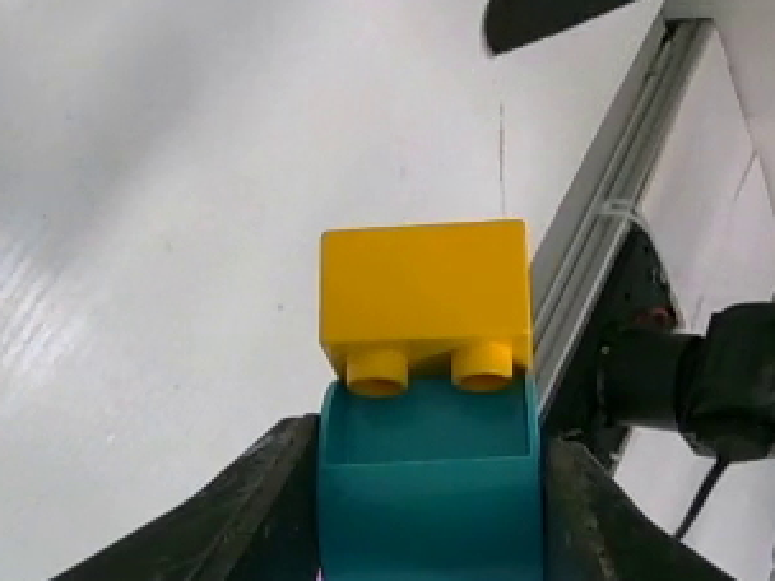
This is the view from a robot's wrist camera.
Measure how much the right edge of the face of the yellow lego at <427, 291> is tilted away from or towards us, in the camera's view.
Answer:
6 degrees towards us.
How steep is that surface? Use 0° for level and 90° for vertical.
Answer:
63 degrees.
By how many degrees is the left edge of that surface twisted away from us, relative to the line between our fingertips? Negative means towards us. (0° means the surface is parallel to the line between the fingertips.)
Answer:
3
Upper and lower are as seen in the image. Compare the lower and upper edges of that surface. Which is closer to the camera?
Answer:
The lower edge.
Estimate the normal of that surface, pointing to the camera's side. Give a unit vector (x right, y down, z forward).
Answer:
(-0.13, -0.44, -0.89)
